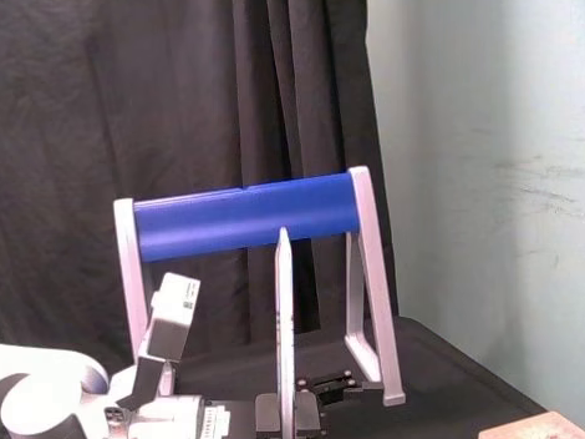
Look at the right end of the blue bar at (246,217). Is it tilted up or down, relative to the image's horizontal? up
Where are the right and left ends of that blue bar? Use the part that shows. (355,199) and (137,236)
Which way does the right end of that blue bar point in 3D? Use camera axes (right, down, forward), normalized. (0.97, -0.17, 0.17)
